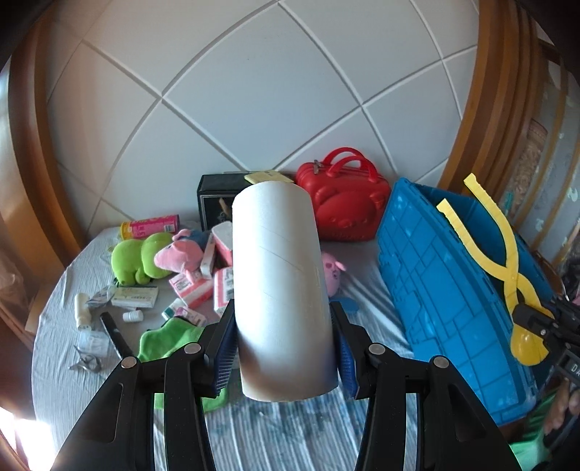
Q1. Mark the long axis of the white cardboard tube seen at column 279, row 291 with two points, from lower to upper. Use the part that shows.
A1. column 292, row 400 and column 269, row 181

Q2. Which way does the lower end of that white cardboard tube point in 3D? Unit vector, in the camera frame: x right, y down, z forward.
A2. x=0.11, y=0.90, z=-0.41

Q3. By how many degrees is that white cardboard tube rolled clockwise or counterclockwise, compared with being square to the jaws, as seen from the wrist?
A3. counterclockwise by 8°

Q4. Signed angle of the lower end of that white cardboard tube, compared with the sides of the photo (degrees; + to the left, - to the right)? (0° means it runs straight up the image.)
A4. -6

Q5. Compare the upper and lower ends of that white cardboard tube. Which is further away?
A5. the upper end

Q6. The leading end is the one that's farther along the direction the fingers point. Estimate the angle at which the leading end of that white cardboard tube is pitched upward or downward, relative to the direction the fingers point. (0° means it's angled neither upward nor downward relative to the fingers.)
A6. upward by 53°

